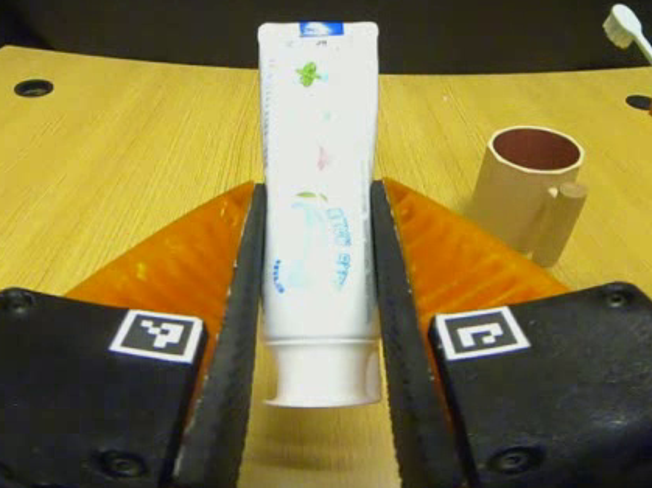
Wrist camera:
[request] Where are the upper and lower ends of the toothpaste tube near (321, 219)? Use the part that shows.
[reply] (319, 21) and (324, 409)
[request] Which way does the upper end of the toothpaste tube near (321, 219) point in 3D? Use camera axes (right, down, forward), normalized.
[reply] (-0.01, -1.00, 0.01)
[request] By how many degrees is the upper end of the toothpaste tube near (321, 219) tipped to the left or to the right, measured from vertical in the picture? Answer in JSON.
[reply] {"direction": "left", "degrees": 1}
